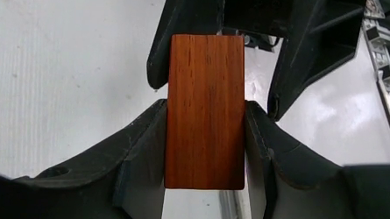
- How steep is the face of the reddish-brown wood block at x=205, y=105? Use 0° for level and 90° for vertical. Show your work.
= Normal (right, down, forward): [-0.10, -0.18, -0.98]
Up: [0.55, -0.28, -0.79]
Result: 40 degrees
